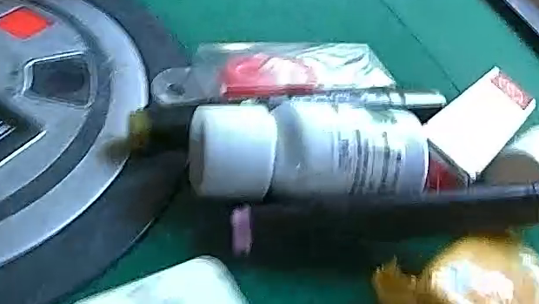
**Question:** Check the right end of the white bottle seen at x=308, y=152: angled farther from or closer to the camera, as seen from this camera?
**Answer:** Farther from the camera

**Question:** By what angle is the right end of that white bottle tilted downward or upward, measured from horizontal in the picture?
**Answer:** 2° upward

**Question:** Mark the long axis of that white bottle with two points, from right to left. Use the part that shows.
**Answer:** x=427, y=150 and x=188, y=156

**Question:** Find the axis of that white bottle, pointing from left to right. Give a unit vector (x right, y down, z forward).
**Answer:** x=0.97, y=-0.04, z=0.24

